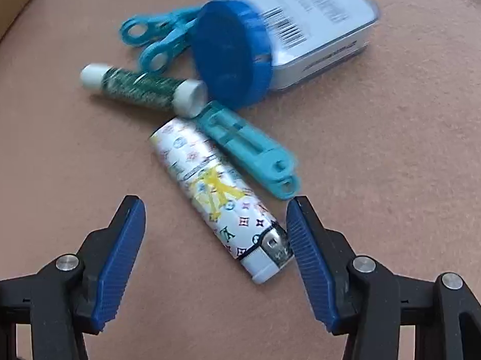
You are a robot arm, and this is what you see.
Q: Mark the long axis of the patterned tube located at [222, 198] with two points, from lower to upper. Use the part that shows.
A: [280, 269] and [165, 124]
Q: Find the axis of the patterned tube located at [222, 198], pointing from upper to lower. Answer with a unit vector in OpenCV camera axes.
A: [0.62, 0.75, -0.24]
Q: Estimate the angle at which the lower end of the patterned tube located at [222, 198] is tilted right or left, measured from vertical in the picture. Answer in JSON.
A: {"direction": "right", "degrees": 38}
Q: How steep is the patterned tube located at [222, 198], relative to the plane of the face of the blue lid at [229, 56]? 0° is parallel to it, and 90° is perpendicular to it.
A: 2 deg
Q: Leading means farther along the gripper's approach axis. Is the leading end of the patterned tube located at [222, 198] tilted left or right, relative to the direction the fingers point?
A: Left
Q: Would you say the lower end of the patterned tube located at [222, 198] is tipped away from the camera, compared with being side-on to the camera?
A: Nope
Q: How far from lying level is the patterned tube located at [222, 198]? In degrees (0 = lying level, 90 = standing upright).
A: 2 deg
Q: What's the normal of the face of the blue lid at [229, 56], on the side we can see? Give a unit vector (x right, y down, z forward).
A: [-0.74, 0.38, -0.56]
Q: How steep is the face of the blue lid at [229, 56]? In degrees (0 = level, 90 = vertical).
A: 58 deg
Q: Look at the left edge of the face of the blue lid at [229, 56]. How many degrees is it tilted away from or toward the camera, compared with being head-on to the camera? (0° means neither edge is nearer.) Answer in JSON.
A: {"direction": "away", "degrees": 50}
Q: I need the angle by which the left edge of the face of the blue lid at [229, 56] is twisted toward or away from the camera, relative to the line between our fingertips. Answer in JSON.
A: {"direction": "away", "degrees": 52}
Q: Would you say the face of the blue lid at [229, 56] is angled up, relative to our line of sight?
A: Nope
